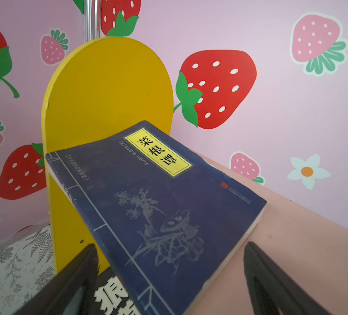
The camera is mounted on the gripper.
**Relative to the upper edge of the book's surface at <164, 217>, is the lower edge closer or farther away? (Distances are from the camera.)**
Closer.

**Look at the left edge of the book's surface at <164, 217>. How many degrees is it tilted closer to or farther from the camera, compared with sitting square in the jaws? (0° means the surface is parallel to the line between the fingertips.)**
Closer by 6°.

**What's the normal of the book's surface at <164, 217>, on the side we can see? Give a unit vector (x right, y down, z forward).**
x=0.11, y=-0.81, z=-0.57

